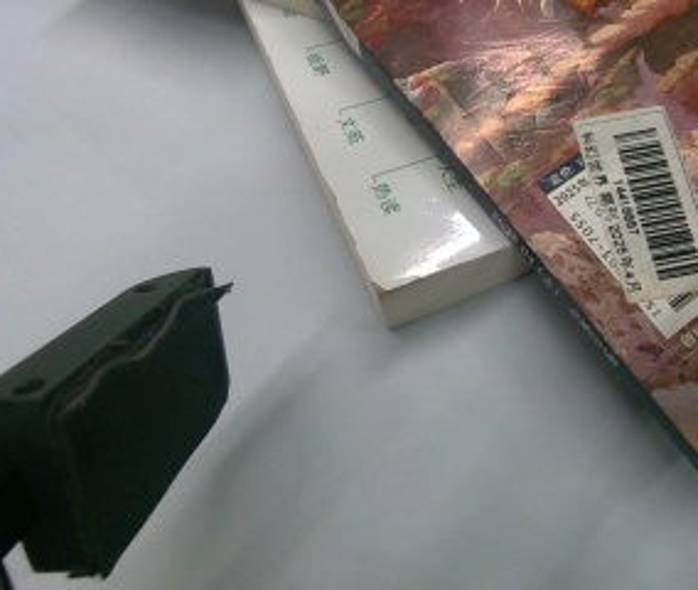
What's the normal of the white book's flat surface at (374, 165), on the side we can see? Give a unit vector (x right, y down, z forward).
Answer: x=-0.12, y=-0.43, z=-0.90
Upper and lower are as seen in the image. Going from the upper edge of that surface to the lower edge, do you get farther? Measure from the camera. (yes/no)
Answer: No
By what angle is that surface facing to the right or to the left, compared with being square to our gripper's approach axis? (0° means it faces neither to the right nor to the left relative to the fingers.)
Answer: Right by 3°
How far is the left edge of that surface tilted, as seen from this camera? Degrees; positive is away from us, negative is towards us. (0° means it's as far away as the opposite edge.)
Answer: 5
